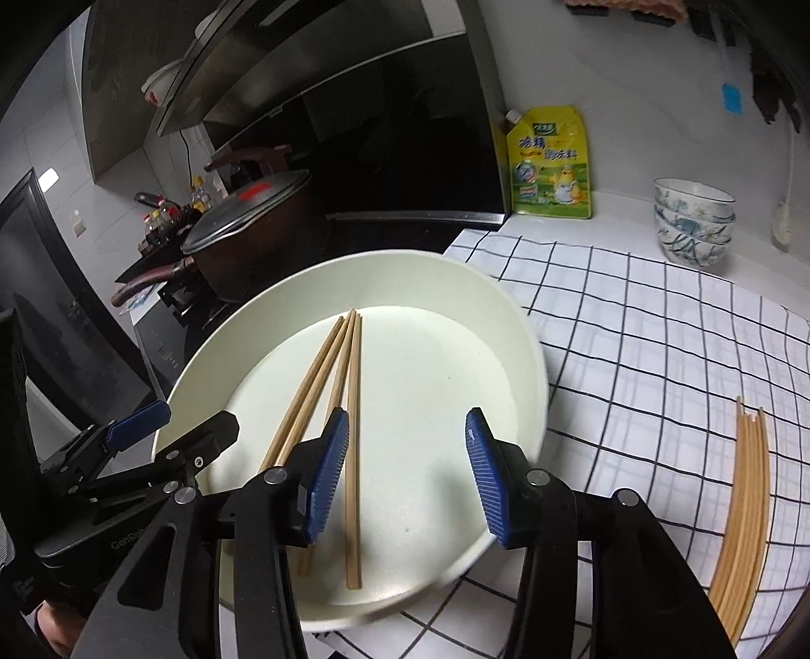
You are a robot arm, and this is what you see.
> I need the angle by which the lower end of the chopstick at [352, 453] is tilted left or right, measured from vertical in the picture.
left by 1°
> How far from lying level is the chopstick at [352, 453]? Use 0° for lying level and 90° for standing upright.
2°
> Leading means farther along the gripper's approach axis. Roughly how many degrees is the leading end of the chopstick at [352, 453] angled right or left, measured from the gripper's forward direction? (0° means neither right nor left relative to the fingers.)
left by 5°
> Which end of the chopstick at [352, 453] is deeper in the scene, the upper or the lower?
upper
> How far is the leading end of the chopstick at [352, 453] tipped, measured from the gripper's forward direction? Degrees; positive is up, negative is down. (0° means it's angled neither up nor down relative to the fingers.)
31
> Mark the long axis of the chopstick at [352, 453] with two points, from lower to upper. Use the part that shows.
[354, 589] and [358, 314]
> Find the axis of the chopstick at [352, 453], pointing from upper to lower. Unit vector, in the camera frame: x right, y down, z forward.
x=0.07, y=0.68, z=-0.73
